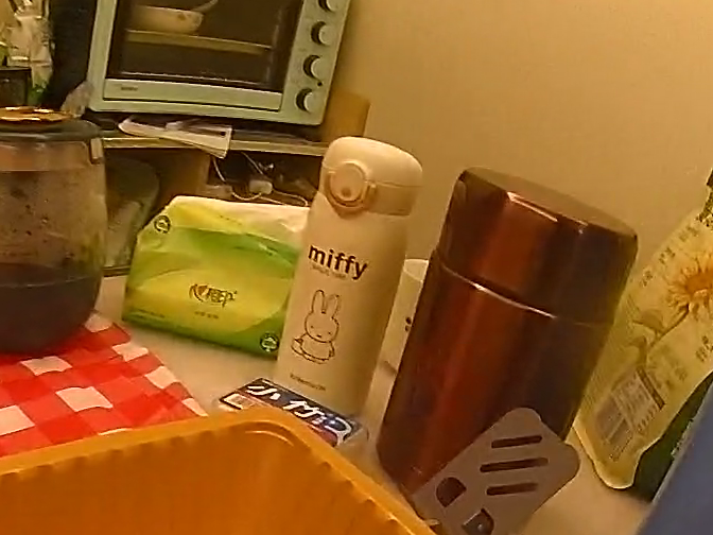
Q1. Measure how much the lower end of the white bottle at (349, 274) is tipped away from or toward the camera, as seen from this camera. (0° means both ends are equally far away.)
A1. Away by 17 degrees.

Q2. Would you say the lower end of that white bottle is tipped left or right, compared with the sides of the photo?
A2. Left.

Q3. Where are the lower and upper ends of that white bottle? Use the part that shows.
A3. (317, 408) and (380, 141)

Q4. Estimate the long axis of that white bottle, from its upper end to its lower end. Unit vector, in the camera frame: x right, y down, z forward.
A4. x=-0.23, y=0.93, z=0.27

